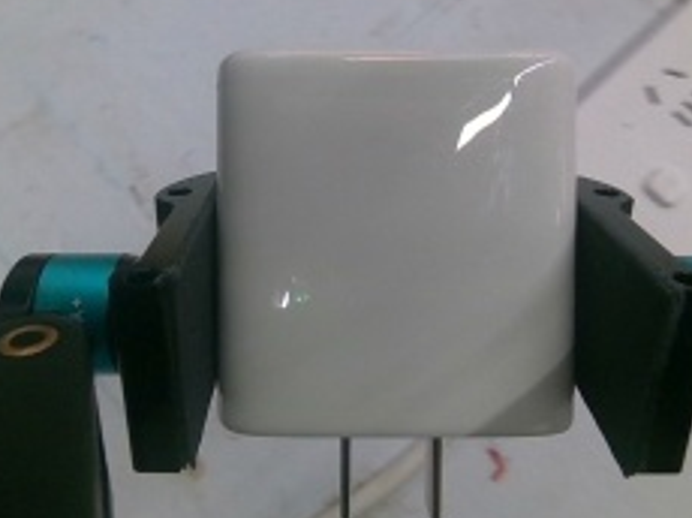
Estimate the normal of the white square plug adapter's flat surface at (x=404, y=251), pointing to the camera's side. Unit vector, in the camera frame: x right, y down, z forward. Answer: [0.00, 0.07, -1.00]
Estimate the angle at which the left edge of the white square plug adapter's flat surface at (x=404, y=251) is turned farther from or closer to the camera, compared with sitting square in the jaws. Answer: 1 deg farther
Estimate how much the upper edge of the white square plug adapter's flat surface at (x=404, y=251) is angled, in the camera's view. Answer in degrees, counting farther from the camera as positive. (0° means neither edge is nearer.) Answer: -3
